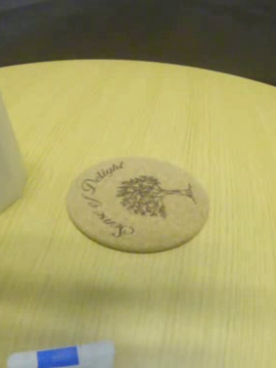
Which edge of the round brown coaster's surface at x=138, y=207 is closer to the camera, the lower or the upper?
The lower edge.
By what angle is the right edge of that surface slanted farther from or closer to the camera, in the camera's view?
Farther from the camera by 5 deg.
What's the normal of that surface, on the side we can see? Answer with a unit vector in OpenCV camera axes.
x=0.06, y=-0.73, z=-0.68
